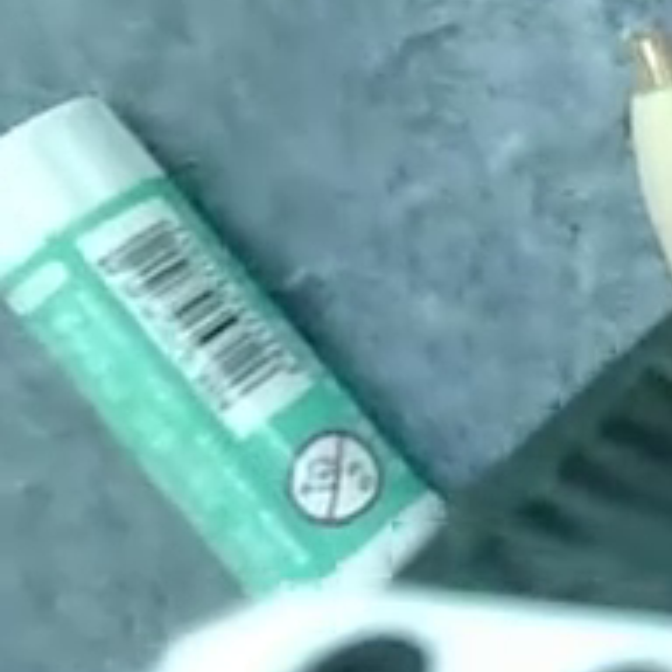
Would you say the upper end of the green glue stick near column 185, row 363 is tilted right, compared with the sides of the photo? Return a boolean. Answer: False
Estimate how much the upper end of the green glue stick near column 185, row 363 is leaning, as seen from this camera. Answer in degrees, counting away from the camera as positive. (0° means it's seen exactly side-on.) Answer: 6
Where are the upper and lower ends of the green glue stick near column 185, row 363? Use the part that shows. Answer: column 11, row 129 and column 358, row 589
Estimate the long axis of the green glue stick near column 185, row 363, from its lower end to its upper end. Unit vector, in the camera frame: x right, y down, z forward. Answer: x=-0.59, y=-0.80, z=0.08
